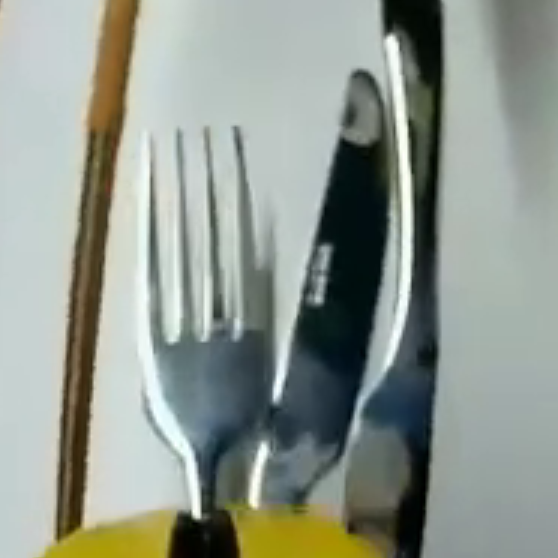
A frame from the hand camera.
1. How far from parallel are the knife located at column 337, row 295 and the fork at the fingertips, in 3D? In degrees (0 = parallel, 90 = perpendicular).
22°
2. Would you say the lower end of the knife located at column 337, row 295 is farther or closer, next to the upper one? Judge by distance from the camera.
closer
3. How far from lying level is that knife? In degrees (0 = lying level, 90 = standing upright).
1°
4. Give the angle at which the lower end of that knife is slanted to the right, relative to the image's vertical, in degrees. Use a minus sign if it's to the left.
-11
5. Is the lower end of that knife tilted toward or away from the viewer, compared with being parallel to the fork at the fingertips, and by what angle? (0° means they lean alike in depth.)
10° away from the viewer
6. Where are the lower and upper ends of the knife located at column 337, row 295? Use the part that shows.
column 288, row 514 and column 372, row 74
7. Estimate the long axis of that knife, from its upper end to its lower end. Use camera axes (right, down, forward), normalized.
[-0.21, 0.94, -0.28]
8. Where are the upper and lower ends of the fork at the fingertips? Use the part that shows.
column 193, row 129 and column 216, row 516
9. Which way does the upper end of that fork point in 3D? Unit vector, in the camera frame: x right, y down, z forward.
[-0.11, -0.87, 0.48]
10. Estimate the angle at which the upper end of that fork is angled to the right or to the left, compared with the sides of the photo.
3° to the left
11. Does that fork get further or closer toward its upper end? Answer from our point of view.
further
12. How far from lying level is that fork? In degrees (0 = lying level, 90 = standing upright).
13°
